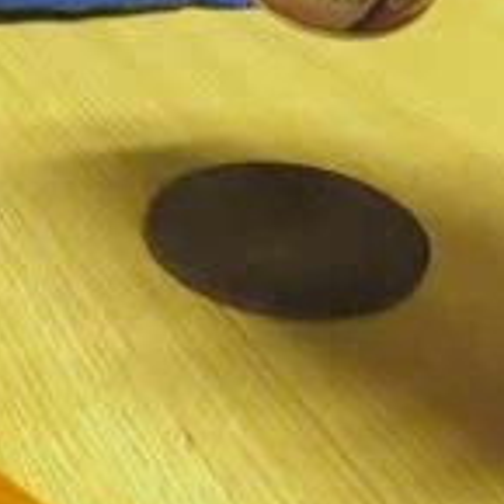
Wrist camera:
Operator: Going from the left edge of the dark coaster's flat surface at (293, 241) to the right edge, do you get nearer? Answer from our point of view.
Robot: no
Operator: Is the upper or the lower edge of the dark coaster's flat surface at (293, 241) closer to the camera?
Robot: the lower edge
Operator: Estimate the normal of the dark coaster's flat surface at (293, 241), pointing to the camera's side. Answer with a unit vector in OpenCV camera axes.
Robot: (0.20, -0.79, -0.57)
